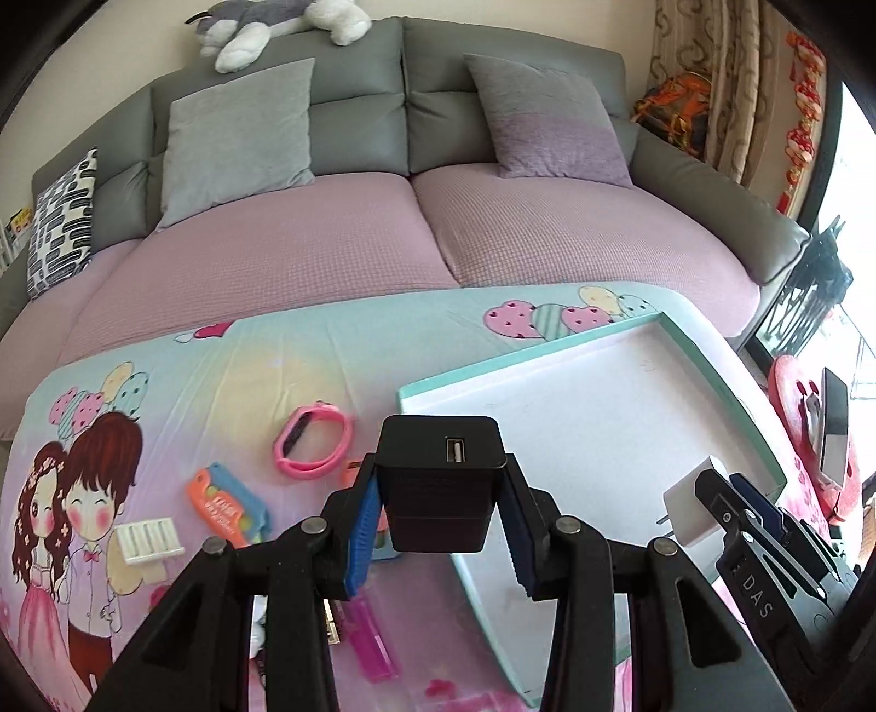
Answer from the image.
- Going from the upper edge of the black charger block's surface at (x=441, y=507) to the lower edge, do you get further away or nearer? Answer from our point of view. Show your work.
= Normal (right, down, forward): [-0.01, 0.34, -0.94]
Result: further away
